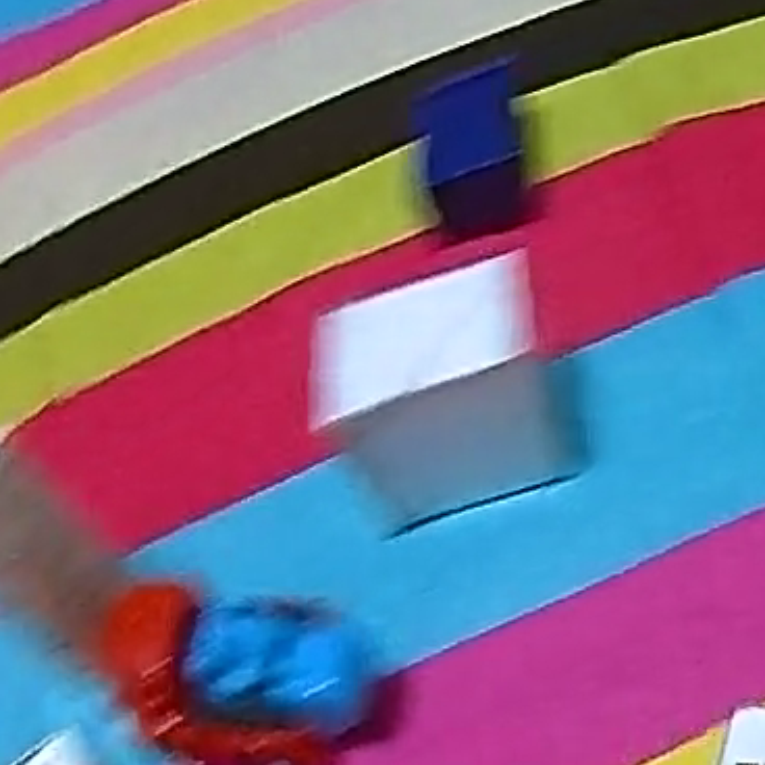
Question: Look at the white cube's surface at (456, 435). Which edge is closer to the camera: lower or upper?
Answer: upper

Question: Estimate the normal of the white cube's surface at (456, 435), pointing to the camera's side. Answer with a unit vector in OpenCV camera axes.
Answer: [0.02, 0.69, -0.73]

